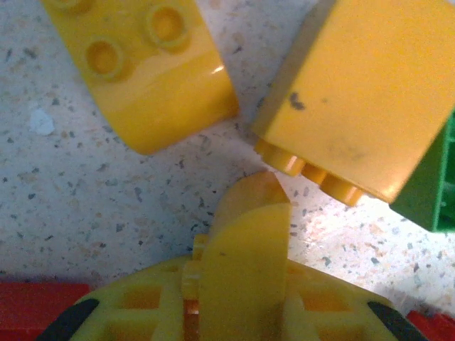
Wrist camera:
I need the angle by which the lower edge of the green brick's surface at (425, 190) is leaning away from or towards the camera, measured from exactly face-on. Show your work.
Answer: Normal (right, down, forward): x=-1.00, y=0.06, z=-0.06
Result: away from the camera by 7°
